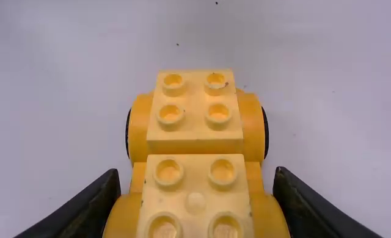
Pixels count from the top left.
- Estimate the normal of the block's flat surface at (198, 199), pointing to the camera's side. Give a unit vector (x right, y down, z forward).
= (-0.03, -0.59, -0.81)
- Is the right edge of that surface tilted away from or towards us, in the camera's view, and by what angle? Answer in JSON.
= {"direction": "towards", "degrees": 1}
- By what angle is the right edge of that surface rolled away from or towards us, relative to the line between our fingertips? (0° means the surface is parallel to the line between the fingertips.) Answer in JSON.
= {"direction": "towards", "degrees": 1}
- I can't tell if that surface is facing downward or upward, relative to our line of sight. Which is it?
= up
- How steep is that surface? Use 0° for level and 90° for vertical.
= 0°
